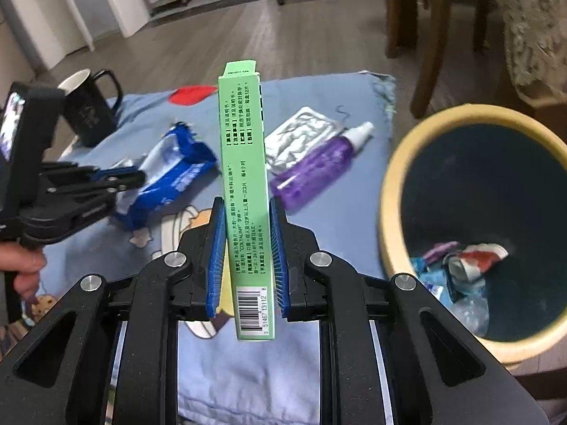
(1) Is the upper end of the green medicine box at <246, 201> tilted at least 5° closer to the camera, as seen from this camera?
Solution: yep
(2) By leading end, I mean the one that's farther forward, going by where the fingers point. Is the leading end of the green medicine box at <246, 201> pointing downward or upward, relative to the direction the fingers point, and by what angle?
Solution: upward by 73°
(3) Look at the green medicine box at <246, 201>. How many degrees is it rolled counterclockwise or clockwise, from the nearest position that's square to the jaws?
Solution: counterclockwise by 5°
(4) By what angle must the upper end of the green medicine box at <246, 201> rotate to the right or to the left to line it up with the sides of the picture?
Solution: turn it to the right by 4°
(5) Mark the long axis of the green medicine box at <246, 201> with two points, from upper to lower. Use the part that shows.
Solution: <236, 60> and <258, 340>
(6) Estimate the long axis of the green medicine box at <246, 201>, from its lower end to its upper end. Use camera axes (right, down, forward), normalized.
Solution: (-0.06, -0.97, -0.24)
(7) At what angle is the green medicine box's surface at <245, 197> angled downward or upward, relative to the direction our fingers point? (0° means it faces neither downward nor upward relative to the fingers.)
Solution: upward by 16°
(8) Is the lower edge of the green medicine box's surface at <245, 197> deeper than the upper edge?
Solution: yep
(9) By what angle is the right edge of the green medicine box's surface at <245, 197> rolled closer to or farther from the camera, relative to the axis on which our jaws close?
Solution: closer to the camera by 7°
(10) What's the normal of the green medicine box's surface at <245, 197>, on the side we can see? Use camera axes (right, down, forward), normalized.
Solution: (0.00, 0.24, -0.97)
